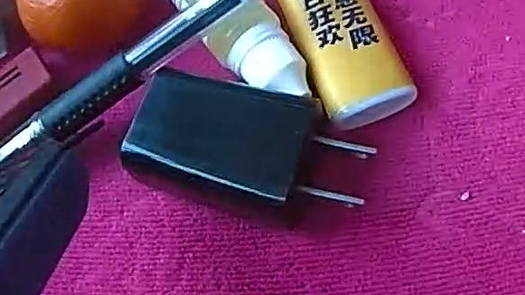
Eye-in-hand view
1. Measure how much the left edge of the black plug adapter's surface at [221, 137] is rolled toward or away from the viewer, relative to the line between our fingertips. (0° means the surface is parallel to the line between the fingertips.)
3 degrees away from the viewer
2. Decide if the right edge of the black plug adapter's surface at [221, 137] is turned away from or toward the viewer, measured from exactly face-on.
toward the viewer
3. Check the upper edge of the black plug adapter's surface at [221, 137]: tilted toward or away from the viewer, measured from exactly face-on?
away from the viewer
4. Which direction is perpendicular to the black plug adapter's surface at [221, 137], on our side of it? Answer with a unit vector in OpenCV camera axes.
(-0.13, -0.36, -0.92)
